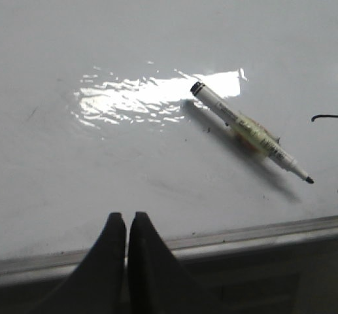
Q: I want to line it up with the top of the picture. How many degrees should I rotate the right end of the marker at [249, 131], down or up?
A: turn it up by 38 degrees
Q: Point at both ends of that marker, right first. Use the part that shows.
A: [313, 182] and [192, 86]
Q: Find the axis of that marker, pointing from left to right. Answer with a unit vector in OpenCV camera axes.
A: x=0.76, y=0.65, z=-0.01
